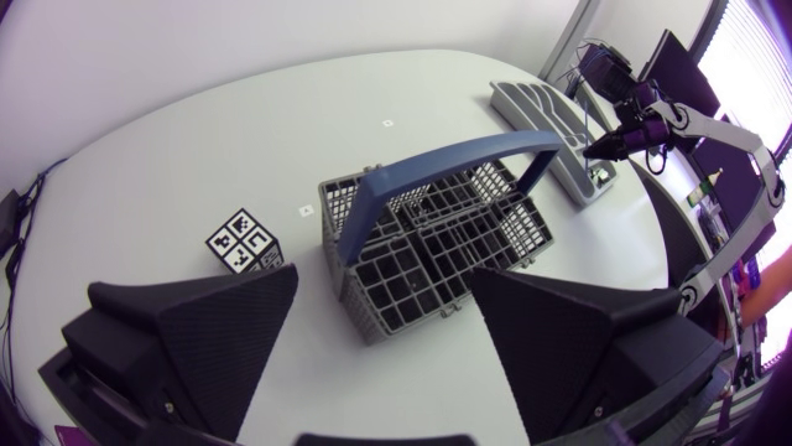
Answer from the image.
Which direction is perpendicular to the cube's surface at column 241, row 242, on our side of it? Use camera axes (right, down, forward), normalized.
x=0.23, y=-0.50, z=-0.84
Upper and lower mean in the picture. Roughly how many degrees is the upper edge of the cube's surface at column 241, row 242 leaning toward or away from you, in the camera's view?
27° away from me
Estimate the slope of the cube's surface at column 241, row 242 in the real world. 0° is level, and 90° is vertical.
0°
